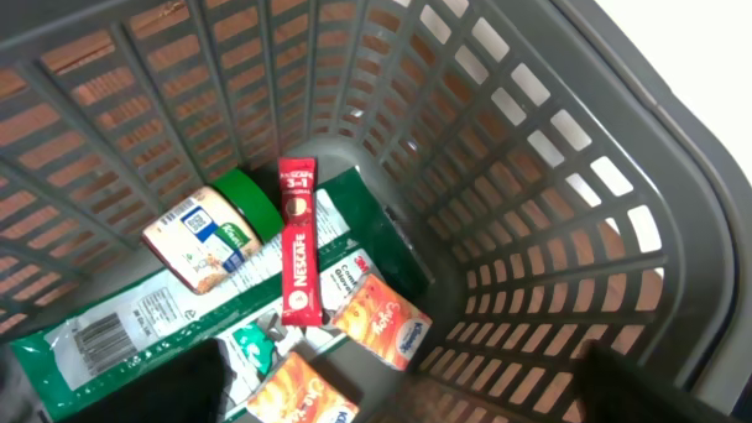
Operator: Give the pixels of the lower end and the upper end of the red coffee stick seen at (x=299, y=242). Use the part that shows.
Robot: (x=299, y=327) and (x=299, y=158)
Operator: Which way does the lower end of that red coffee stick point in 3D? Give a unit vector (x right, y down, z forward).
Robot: x=0.06, y=0.93, z=-0.37
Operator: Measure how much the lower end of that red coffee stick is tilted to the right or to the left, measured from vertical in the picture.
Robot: 0°
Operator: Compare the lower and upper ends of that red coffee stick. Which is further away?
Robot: upper
